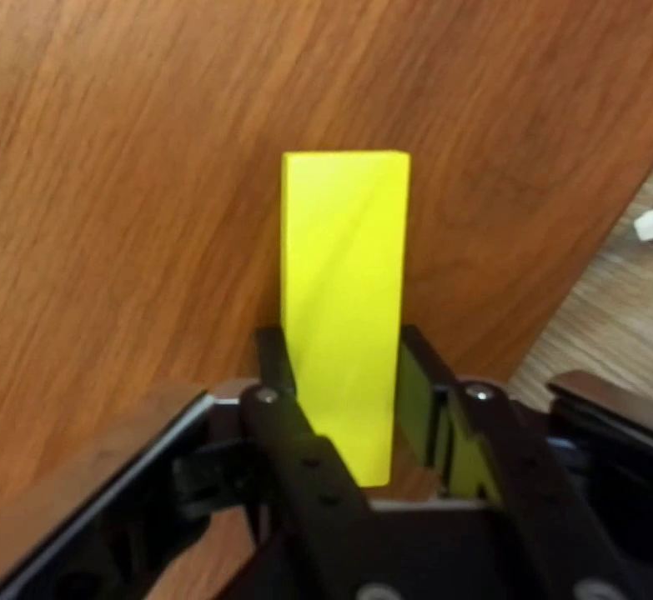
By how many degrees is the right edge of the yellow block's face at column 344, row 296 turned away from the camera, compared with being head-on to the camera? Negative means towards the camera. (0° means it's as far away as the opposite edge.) 11
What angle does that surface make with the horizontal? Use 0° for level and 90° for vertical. 2°.
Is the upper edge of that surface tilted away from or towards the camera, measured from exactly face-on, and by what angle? Towards the camera by 15°.
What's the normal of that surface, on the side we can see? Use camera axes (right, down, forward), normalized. (0.15, 0.26, -0.95)
